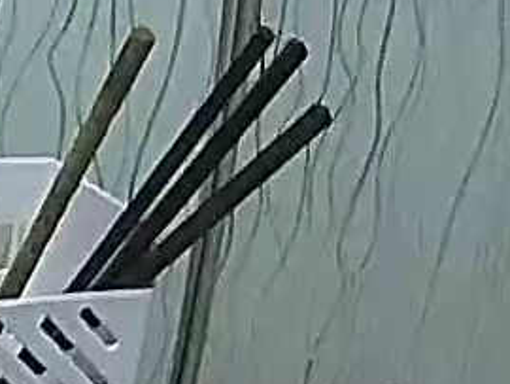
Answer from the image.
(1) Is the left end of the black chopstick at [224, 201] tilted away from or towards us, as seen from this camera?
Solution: away from us
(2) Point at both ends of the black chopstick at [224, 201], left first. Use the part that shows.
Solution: [118, 293] and [329, 108]
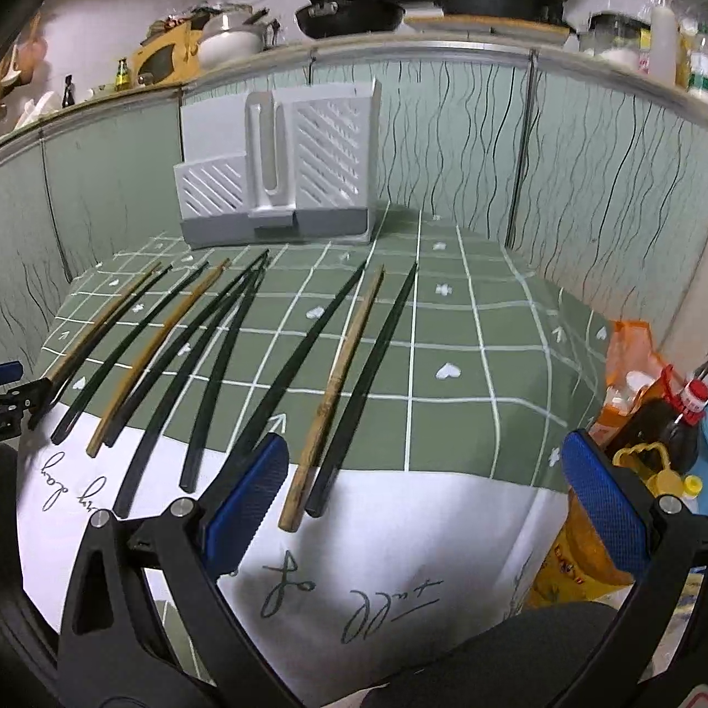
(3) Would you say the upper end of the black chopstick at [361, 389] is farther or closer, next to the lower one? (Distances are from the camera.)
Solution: farther
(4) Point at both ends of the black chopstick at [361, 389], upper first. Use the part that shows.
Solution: [417, 263] and [310, 516]
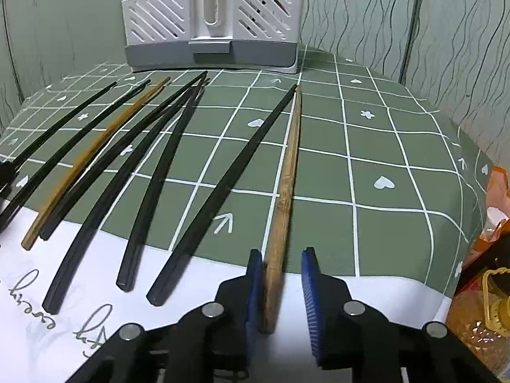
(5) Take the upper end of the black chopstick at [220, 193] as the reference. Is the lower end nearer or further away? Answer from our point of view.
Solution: nearer
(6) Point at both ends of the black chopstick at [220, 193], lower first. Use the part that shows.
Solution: [152, 304] and [295, 85]
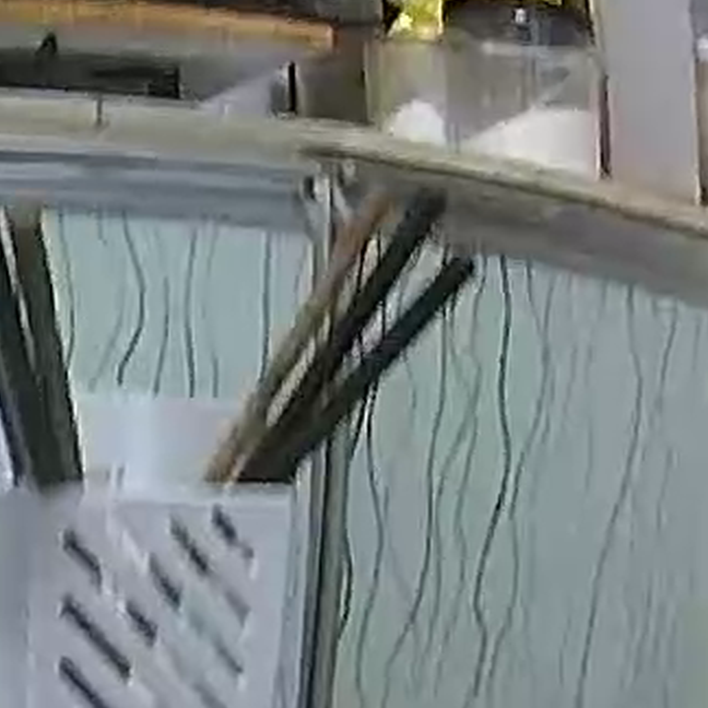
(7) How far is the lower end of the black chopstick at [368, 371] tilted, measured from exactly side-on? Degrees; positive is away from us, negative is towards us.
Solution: 2
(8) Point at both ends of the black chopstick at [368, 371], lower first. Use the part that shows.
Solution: [262, 483] and [473, 261]
